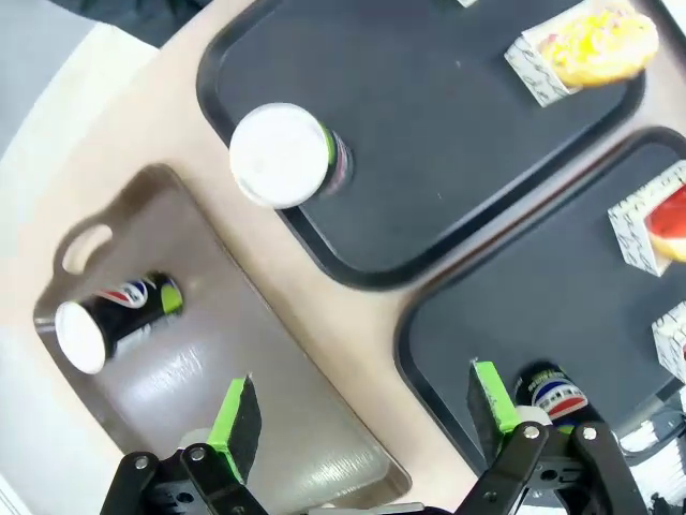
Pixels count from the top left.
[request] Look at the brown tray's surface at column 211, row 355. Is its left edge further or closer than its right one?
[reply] Further.
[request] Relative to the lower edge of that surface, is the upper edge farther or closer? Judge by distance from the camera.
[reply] Closer.
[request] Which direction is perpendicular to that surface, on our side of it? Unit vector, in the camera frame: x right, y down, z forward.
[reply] [-0.13, 0.18, -0.97]
